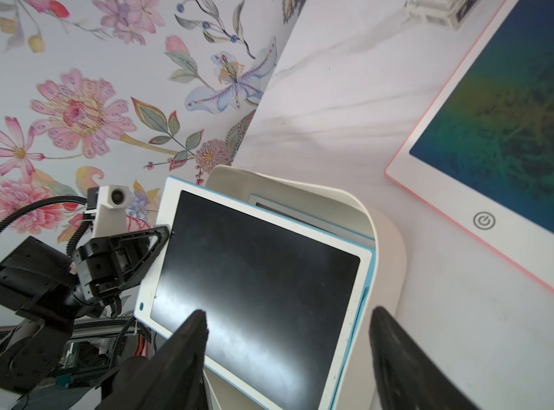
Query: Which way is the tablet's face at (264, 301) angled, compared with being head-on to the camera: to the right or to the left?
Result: left
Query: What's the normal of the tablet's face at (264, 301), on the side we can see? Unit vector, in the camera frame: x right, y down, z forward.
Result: x=-0.42, y=-0.02, z=-0.91
